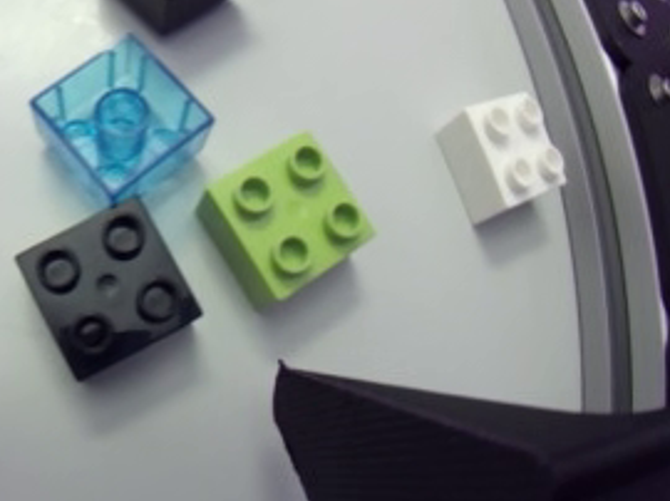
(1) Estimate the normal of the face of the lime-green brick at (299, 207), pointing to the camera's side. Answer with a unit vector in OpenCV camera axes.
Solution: (0.38, -0.21, -0.90)
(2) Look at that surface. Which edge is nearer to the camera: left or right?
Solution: left
